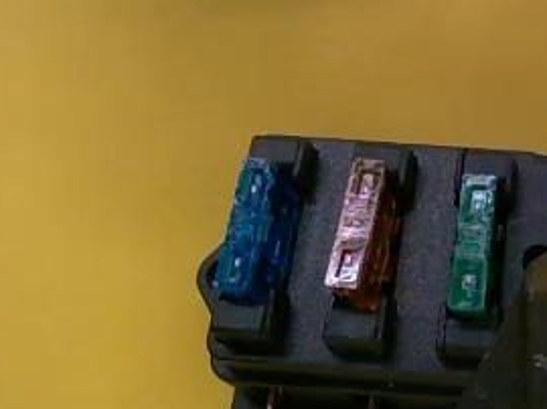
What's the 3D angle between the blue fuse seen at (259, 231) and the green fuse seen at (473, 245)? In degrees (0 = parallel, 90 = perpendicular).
5°
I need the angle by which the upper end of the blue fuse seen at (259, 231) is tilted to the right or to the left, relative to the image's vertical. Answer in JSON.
{"direction": "right", "degrees": 10}
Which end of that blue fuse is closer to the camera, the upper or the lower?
Lower
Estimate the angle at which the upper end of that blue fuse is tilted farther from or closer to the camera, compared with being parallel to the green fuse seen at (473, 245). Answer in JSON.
{"direction": "farther", "degrees": 5}
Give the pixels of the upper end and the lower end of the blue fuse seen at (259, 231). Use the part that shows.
(272, 160) and (246, 303)
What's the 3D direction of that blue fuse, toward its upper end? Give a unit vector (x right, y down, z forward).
[0.14, -0.89, 0.42]
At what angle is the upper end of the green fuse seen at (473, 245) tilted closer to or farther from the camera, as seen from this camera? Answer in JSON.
{"direction": "farther", "degrees": 20}
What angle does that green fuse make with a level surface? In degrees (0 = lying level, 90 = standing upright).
2°
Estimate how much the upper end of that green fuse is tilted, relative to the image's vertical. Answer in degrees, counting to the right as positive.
6
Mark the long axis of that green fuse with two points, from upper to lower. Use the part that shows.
(481, 174) and (466, 317)
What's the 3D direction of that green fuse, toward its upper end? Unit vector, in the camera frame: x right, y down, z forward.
[0.18, -0.92, 0.35]
